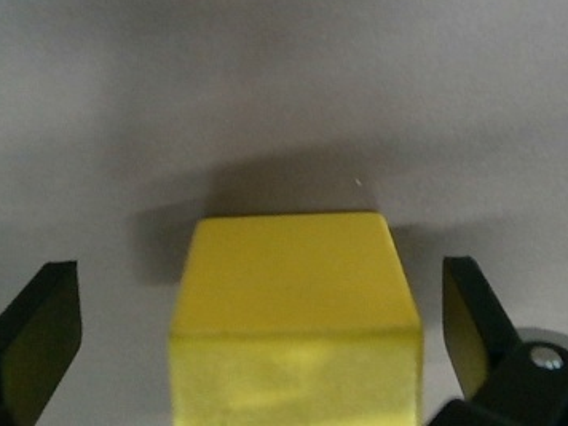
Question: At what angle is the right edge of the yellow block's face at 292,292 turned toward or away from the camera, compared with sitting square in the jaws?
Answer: 2 degrees toward

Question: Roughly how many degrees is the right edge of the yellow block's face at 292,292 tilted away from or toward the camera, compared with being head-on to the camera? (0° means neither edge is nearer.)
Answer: 4 degrees toward

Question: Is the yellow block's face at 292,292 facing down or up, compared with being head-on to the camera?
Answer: Up

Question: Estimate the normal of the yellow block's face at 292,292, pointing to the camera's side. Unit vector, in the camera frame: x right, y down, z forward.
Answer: x=-0.05, y=-0.86, z=-0.51

